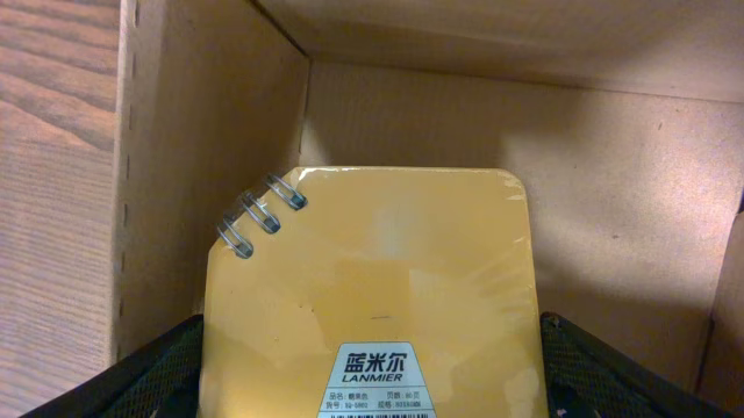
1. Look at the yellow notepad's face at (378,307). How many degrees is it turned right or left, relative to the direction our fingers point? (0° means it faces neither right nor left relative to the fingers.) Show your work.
Normal (right, down, forward): (0.02, -0.24, -0.97)
Fingers: (0.00, -0.42, 0.91)
Result: right by 1 degree
